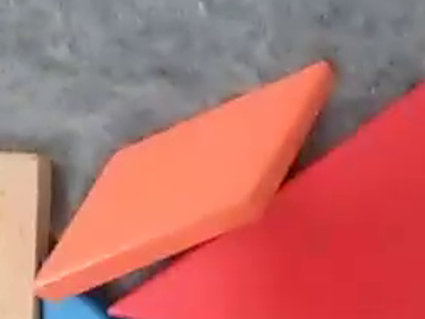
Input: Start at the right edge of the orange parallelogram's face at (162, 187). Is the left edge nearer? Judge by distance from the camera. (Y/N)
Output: N
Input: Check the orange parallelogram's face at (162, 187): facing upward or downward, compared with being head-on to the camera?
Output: Up.
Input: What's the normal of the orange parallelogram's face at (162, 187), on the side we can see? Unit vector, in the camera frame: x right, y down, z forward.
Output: (-0.39, -0.57, -0.72)
